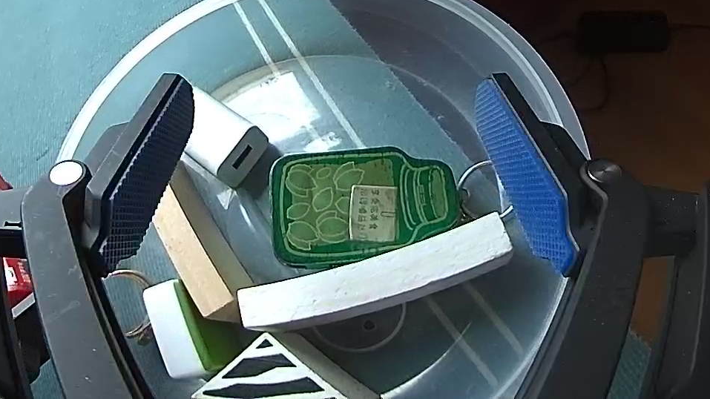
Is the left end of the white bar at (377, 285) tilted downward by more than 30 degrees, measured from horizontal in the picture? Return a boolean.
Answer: False
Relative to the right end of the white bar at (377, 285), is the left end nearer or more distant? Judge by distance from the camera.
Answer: More distant
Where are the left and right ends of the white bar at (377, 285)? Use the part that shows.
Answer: (239, 315) and (508, 236)
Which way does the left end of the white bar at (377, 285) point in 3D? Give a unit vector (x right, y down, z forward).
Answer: [-0.94, 0.32, 0.14]
